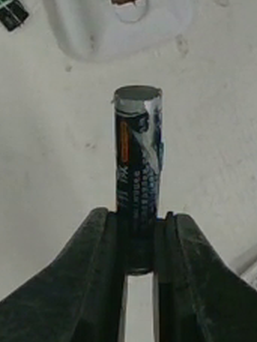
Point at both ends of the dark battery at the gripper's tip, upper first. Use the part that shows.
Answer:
(141, 86) and (137, 240)
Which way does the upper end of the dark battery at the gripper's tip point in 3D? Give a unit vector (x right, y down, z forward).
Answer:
x=0.02, y=-0.91, z=-0.42
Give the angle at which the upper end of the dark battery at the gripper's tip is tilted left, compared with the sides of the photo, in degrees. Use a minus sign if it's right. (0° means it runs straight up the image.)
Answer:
-1
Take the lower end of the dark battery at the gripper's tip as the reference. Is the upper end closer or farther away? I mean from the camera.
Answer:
closer
